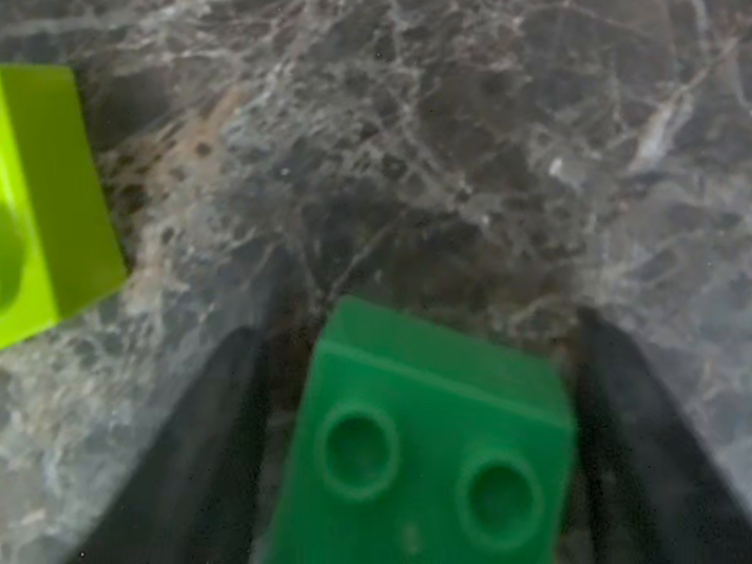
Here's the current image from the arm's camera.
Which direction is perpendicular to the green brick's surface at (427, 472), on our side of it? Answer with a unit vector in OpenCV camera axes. (-0.11, 0.23, -0.97)
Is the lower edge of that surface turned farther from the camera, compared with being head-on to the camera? yes
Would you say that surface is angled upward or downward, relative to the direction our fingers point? up
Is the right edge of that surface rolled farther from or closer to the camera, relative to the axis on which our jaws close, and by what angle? 3° closer
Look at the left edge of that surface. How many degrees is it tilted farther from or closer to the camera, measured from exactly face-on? 3° farther
